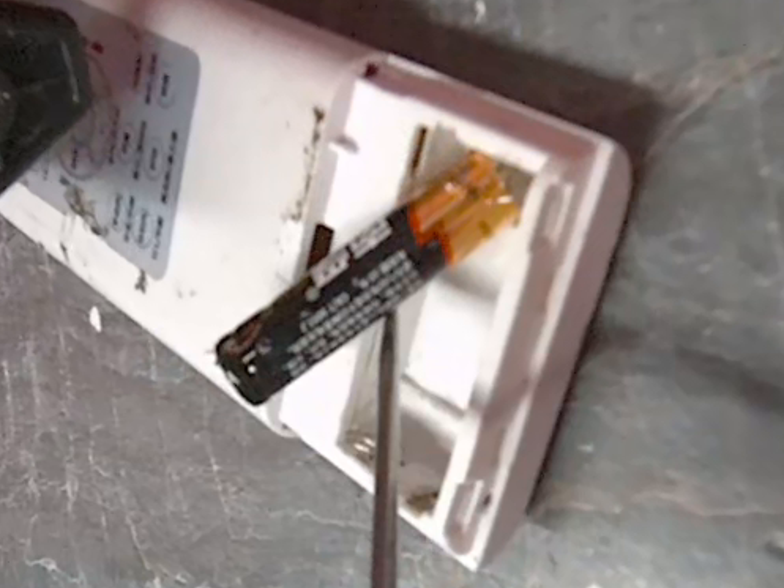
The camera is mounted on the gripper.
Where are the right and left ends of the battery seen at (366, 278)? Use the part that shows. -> (506, 171) and (230, 383)
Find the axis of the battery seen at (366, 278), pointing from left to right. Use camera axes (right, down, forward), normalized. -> (0.79, -0.55, -0.27)
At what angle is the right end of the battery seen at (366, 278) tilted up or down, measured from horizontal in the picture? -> 37° up
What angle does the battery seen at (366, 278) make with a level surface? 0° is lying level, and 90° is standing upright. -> 21°
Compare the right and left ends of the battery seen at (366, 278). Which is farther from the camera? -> Left
